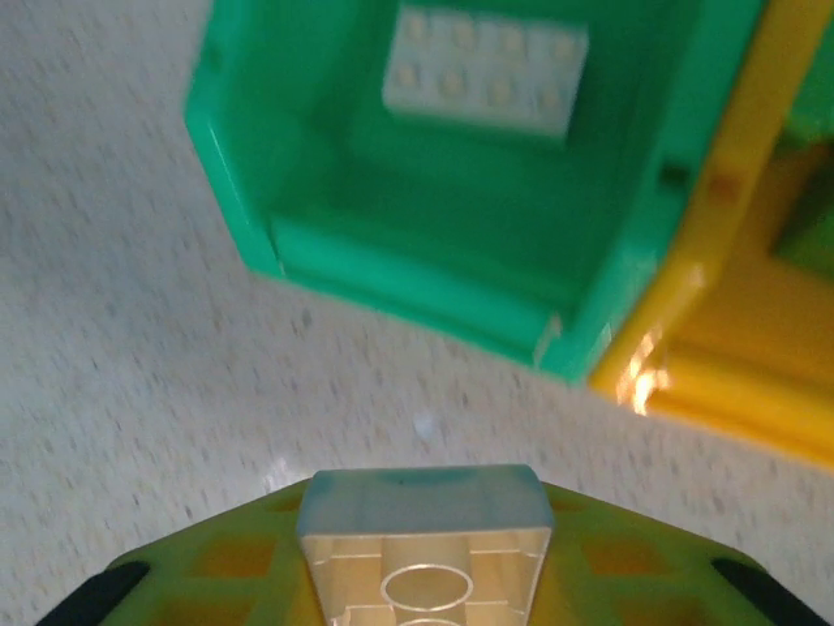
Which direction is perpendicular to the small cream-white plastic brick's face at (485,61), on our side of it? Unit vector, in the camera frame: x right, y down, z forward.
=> x=-0.23, y=0.11, z=-0.97
